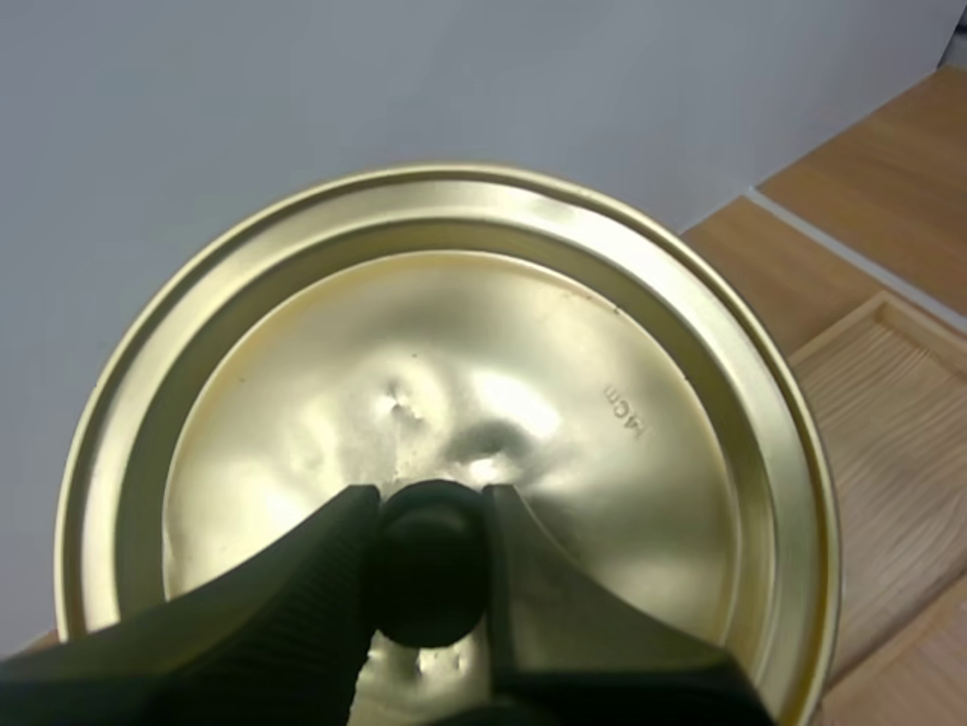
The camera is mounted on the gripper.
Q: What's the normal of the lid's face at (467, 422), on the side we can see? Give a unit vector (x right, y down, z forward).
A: x=-0.07, y=-0.08, z=-0.99
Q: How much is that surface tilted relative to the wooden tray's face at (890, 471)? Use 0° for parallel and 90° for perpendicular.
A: 30°
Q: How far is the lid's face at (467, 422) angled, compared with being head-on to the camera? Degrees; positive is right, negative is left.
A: -6
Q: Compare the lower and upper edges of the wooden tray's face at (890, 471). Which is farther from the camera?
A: the upper edge
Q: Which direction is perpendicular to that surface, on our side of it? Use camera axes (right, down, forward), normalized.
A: x=-0.17, y=-0.55, z=-0.81
